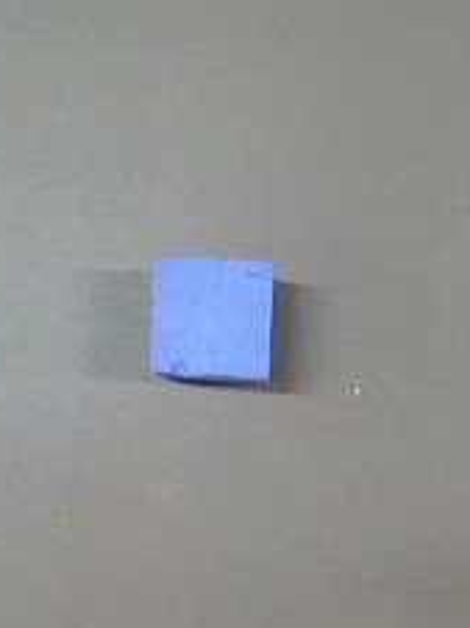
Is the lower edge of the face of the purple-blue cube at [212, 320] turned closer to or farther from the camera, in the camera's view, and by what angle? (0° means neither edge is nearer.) 8 degrees closer
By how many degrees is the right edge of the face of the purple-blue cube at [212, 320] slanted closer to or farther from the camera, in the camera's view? 3 degrees closer
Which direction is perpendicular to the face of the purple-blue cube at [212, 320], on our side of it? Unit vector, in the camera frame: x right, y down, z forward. x=-0.02, y=-0.14, z=-0.99
